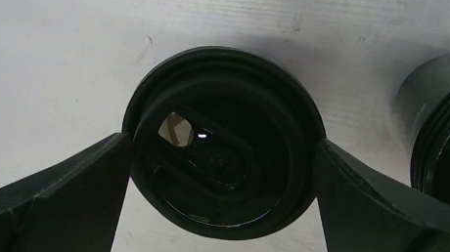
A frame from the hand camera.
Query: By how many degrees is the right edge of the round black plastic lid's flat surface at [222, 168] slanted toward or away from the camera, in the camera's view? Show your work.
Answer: Normal (right, down, forward): [-0.17, 0.32, -0.93]
Result: Toward by 11°.
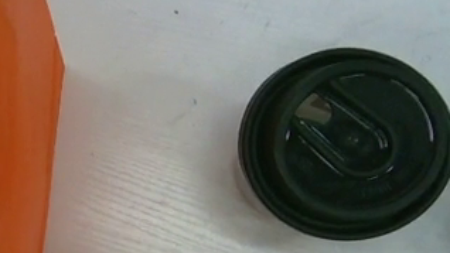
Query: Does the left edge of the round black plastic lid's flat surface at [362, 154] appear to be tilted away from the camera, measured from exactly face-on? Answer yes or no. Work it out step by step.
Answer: Normal (right, down, forward): [0.14, -0.19, -0.97]
Result: No.
